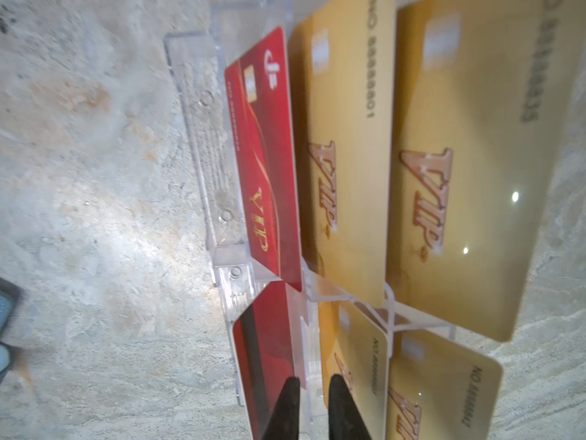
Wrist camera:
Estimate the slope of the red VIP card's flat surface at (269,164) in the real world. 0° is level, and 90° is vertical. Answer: 60 degrees
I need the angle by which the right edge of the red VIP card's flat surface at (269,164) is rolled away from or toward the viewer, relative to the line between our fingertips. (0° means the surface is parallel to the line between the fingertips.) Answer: toward by 54 degrees
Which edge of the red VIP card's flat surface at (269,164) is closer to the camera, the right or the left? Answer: right
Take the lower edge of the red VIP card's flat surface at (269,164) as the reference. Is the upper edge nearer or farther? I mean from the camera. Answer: nearer
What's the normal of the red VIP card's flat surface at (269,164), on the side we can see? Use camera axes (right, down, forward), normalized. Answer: [-0.84, 0.21, -0.50]
